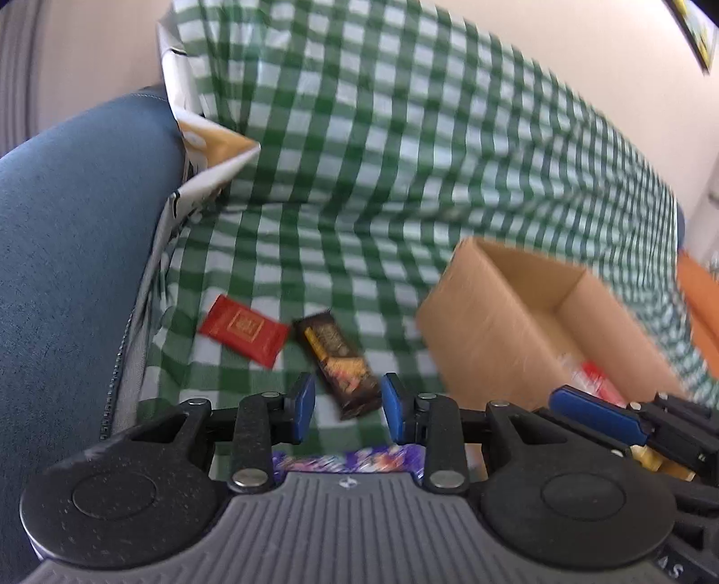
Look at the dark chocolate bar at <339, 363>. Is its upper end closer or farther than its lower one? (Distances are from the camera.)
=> Farther
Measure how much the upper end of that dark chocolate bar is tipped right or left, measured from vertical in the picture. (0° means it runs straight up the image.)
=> 31° left
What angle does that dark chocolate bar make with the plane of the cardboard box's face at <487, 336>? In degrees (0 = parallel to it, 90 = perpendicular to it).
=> 18°
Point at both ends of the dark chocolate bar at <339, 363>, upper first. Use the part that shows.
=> <308, 312> and <370, 413>
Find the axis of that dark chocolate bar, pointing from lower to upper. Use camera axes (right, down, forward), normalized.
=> (-0.50, -0.67, 0.55)
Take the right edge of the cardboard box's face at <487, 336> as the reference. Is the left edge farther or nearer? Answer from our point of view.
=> Farther
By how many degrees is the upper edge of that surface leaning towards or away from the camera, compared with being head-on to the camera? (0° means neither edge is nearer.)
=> 1° away
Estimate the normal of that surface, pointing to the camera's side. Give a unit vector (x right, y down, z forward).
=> (-0.93, -0.08, -0.37)
